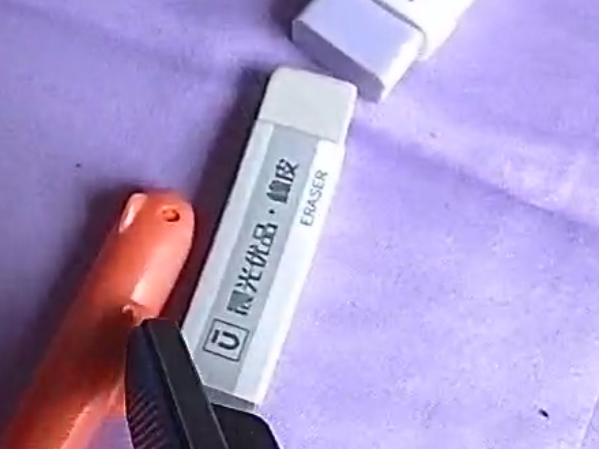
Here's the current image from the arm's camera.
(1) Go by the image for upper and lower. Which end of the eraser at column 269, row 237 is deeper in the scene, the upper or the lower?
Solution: Upper
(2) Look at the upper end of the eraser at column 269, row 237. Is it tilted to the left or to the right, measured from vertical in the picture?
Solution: Right
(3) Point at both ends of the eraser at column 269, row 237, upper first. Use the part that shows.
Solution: column 319, row 73 and column 211, row 398
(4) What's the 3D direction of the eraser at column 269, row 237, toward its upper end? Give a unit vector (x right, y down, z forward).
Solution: x=0.30, y=-0.93, z=0.23
